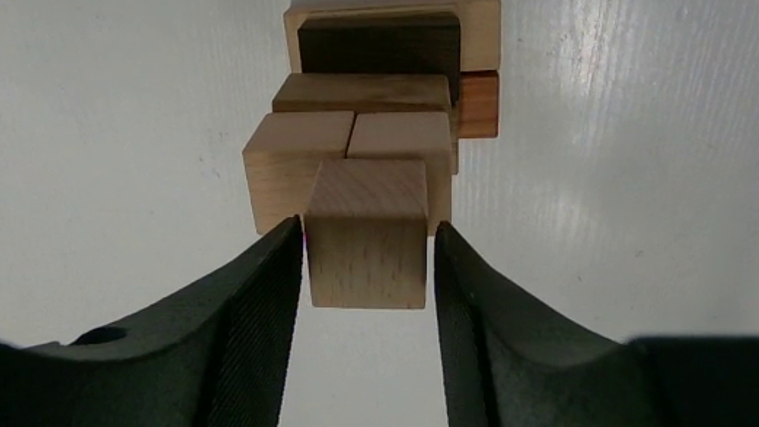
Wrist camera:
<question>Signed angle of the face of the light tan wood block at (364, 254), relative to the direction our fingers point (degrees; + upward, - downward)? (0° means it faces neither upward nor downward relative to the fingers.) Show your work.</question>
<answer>Normal (right, down, forward): (-0.04, 0.50, -0.87)
Fingers: (0.02, -0.83, 0.56)
Result: 26</answer>
